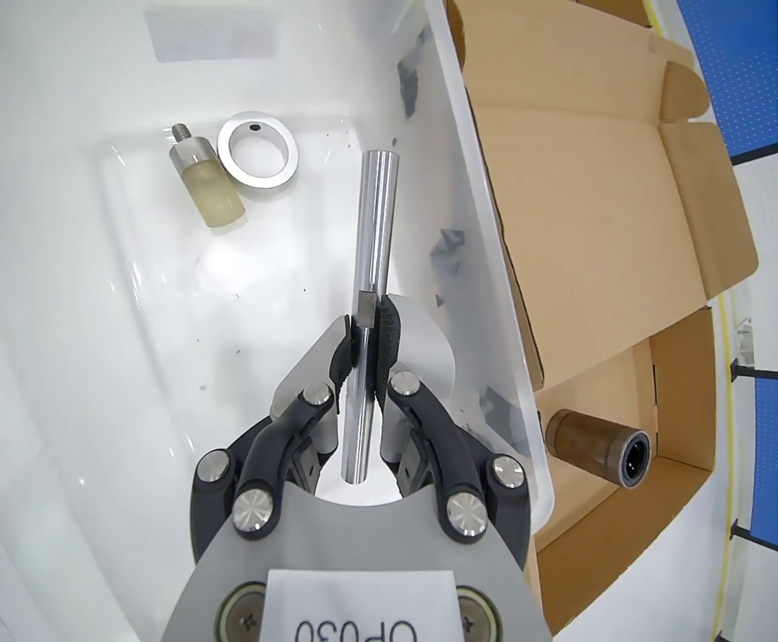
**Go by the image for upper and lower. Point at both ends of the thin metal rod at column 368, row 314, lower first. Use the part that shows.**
column 353, row 483 and column 380, row 150

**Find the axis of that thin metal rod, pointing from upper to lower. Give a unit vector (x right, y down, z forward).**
x=-0.09, y=0.98, z=0.20

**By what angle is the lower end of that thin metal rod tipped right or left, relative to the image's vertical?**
left by 5 deg

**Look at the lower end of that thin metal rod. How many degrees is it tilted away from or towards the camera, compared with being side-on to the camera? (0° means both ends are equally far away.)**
away from the camera by 14 deg

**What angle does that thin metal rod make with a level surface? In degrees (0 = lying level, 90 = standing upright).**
11 deg

